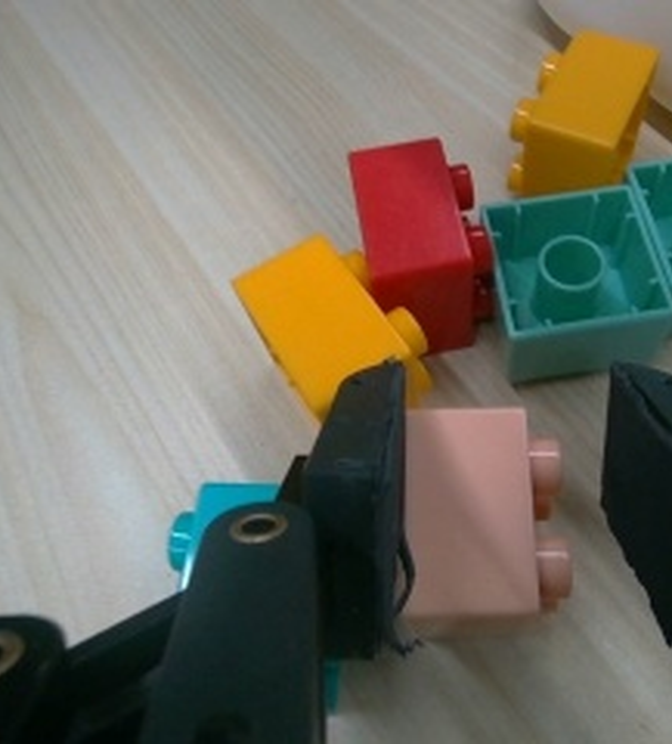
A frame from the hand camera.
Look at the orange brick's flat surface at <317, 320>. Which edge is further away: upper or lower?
Upper.
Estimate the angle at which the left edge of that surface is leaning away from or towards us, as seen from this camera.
13 degrees away.
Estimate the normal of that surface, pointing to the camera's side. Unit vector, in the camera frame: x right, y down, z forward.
x=-0.18, y=-0.43, z=-0.88
